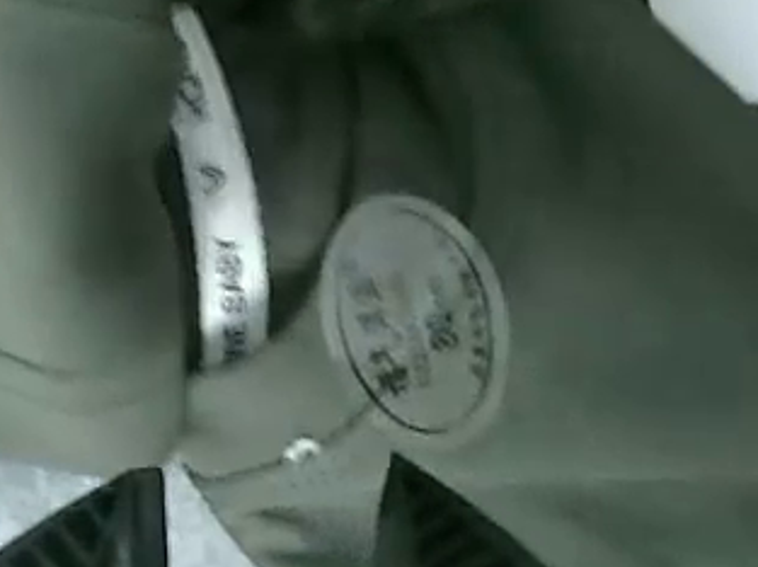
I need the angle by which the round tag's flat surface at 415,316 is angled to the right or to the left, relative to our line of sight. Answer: Right by 2°.
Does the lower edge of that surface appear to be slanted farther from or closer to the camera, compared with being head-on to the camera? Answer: Farther.
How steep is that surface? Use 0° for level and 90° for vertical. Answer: 2°.
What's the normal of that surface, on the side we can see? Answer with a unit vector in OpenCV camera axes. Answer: x=0.00, y=0.13, z=-0.99
